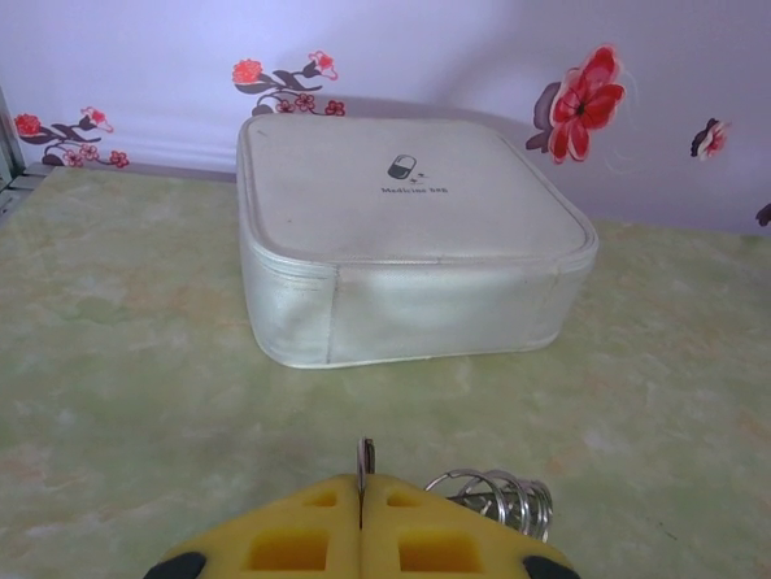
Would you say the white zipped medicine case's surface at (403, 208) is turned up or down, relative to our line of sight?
Up

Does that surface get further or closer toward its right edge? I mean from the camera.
Further

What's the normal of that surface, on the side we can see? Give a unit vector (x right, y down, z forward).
[0.17, -0.75, -0.64]

